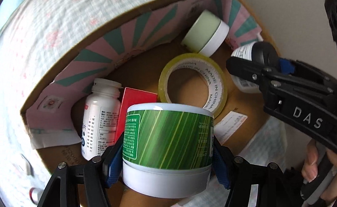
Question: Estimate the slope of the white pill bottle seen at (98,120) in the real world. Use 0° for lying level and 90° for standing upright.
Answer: 2°

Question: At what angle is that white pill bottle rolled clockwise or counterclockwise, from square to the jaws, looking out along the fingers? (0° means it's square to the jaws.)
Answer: Clockwise by 13°

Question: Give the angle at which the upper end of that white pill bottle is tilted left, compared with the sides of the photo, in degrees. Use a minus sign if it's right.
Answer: -11

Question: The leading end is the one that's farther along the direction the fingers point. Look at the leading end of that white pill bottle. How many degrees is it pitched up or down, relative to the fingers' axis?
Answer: Up by 67°

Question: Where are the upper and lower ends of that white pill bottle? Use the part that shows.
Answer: (109,79) and (93,161)

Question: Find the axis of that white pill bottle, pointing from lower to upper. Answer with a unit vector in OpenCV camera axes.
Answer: [0.22, -0.97, 0.12]

